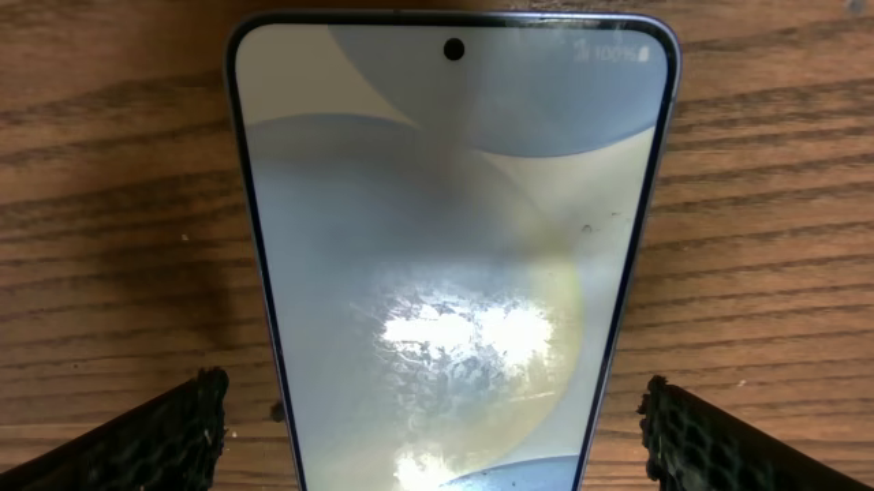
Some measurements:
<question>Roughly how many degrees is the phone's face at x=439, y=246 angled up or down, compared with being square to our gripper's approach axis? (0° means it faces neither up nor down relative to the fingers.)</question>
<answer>0 deg</answer>
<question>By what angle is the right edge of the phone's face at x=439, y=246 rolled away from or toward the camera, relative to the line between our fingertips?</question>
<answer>away by 2 deg</answer>
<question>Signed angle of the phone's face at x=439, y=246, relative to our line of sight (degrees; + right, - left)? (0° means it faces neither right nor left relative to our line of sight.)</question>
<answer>2</answer>
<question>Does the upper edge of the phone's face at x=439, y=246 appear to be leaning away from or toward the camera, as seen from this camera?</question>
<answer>toward</answer>
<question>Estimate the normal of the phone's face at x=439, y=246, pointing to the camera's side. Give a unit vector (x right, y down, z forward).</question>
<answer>x=0.02, y=0.44, z=-0.90</answer>
